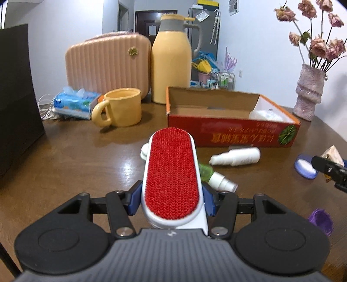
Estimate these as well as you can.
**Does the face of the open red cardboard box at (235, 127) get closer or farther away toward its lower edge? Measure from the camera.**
farther away

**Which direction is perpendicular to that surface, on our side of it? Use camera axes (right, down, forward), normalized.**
(0.05, 0.58, -0.81)

